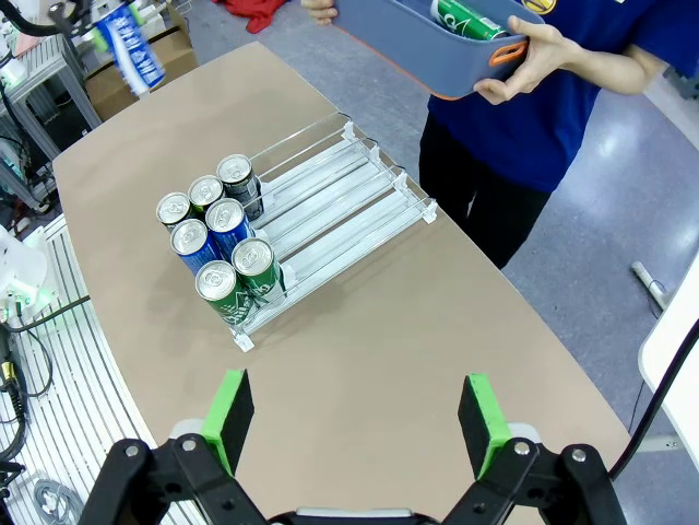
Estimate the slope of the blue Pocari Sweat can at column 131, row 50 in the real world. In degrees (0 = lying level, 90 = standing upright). 72 deg
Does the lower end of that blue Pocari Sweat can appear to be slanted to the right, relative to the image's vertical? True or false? True
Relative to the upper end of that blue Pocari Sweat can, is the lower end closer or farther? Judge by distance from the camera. Farther
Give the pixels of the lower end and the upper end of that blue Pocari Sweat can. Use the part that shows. column 152, row 88 and column 110, row 12
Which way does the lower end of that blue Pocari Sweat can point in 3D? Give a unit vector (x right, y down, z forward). x=0.23, y=0.59, z=0.77
